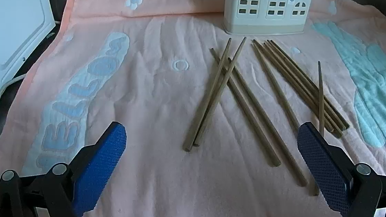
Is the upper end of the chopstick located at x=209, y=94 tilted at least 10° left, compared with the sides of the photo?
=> No
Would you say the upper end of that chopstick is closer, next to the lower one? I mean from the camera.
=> No
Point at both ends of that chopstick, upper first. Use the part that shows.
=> x=231, y=38 and x=186, y=150
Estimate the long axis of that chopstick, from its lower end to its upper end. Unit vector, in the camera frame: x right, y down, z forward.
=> x=0.33, y=-0.73, z=0.60
